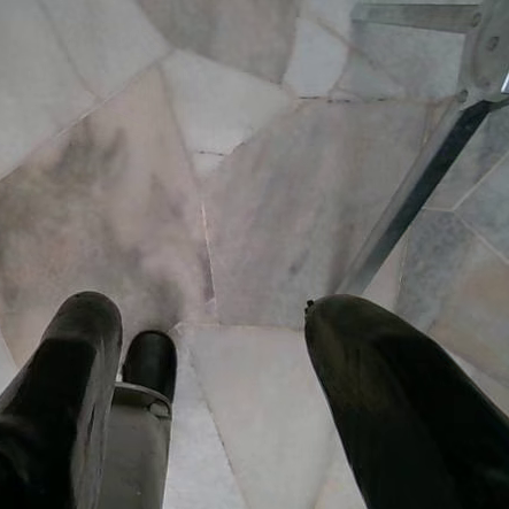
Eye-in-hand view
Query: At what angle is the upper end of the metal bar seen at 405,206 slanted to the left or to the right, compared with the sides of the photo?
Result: right by 33 degrees
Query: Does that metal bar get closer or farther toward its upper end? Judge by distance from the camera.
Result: closer
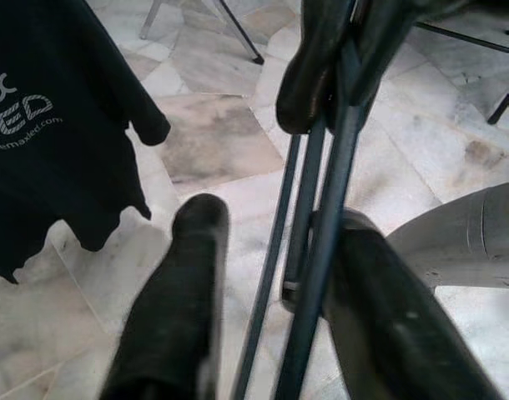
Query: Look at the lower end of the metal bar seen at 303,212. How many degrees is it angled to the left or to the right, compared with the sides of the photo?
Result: left by 10 degrees
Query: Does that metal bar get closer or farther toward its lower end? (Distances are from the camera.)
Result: closer
